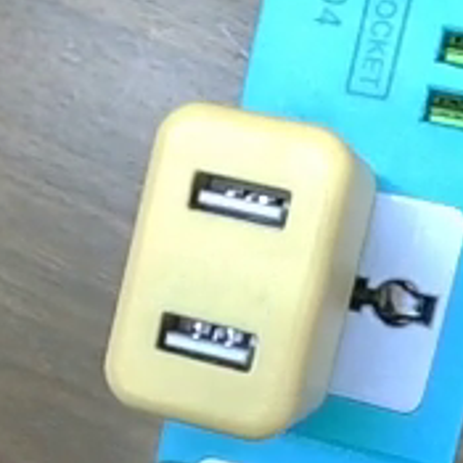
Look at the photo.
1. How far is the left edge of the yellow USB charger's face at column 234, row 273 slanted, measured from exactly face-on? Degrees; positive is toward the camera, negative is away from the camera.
-11
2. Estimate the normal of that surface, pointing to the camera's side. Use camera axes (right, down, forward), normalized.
[-0.19, -0.07, -0.98]
